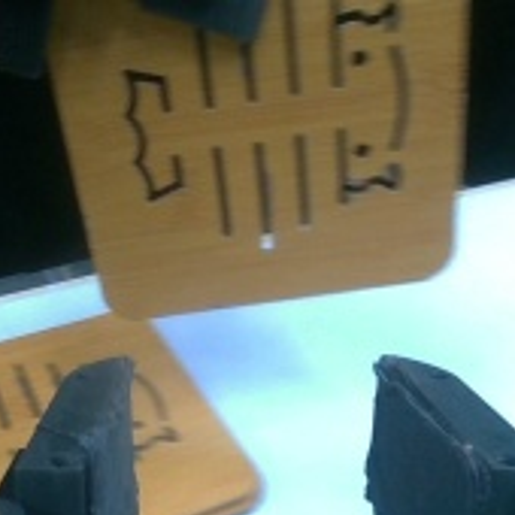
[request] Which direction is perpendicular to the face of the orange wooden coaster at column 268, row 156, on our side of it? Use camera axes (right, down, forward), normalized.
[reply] (0.08, 0.33, -0.94)
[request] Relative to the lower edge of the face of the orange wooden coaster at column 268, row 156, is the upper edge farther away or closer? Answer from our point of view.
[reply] closer
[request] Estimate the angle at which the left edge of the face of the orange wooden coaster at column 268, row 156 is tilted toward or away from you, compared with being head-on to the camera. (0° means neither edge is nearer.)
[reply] toward me by 5°
